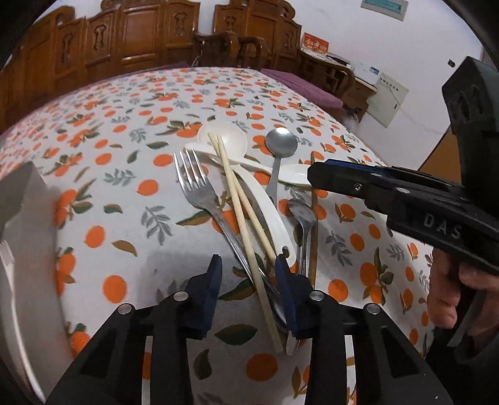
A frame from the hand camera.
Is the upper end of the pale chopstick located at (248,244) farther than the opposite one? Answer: Yep
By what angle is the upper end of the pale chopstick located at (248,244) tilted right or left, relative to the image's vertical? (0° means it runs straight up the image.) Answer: Left by 16 degrees
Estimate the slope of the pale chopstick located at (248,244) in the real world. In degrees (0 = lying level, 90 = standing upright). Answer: 9 degrees
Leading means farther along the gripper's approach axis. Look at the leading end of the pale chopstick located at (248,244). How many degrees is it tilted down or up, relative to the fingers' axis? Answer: Up by 51 degrees
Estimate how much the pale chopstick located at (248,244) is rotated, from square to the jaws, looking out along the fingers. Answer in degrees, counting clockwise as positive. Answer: -19
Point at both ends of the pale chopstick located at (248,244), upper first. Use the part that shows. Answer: (218,135) and (279,352)
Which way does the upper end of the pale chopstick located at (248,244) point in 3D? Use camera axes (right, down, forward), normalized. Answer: x=-0.26, y=-0.86, z=0.43
